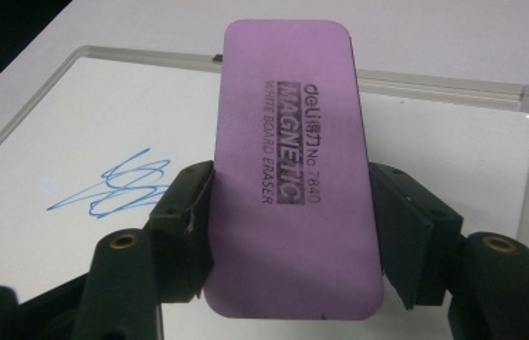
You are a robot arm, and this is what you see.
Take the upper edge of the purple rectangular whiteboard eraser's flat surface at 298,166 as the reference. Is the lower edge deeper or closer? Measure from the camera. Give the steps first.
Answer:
Normal (right, down, forward): (-0.02, -0.34, -0.94)
Result: Closer
